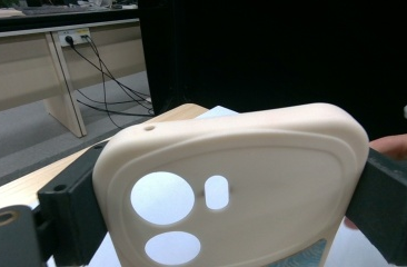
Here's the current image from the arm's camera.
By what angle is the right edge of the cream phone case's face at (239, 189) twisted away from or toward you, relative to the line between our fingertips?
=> away by 5°
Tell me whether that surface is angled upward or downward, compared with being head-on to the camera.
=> down
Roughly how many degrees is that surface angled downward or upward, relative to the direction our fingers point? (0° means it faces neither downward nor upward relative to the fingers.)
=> down by 7°
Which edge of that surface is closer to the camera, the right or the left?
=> left
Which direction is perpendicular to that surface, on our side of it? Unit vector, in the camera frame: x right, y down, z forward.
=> x=0.08, y=0.41, z=-0.91
